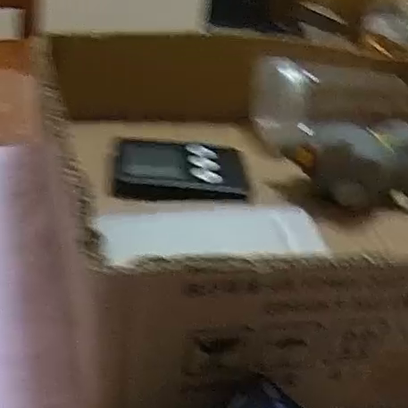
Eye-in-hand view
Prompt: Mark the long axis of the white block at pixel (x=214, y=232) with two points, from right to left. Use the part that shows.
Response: (x=331, y=233) and (x=97, y=237)

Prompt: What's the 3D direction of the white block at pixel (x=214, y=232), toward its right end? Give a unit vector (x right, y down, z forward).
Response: (0.97, -0.03, 0.25)

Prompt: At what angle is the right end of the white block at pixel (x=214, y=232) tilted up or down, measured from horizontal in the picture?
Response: Up by 1 degree

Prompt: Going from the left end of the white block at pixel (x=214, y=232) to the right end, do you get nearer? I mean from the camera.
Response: No

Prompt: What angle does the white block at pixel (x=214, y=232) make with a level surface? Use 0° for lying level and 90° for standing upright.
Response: 2 degrees

